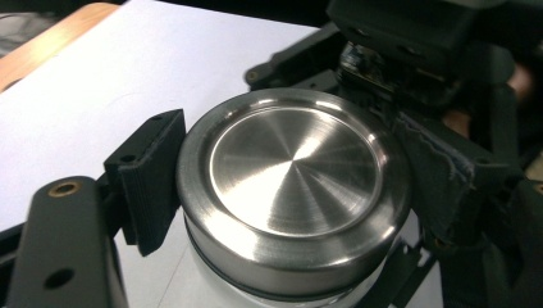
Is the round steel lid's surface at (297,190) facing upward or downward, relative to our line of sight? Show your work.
Normal (right, down, forward): x=0.02, y=-0.58, z=-0.81
Result: up

